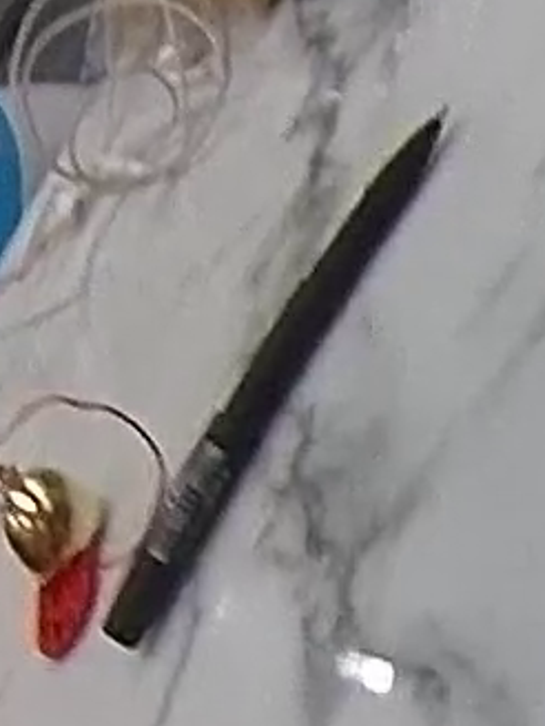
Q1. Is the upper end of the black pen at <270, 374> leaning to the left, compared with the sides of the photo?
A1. No.

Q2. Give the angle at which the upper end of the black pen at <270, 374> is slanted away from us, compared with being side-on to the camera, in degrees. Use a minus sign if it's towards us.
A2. 5

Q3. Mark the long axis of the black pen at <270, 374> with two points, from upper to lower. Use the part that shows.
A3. <444, 117> and <118, 644>

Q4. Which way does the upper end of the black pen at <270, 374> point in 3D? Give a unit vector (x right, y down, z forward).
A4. [0.55, -0.83, 0.09]

